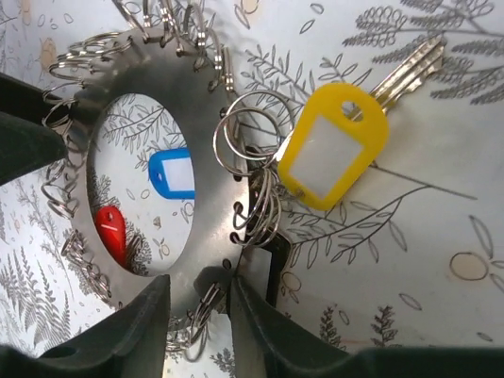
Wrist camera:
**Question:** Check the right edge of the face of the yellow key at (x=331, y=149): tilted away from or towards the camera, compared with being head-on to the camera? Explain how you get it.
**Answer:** Normal (right, down, forward): [-0.52, 0.39, -0.76]
Result: Towards.

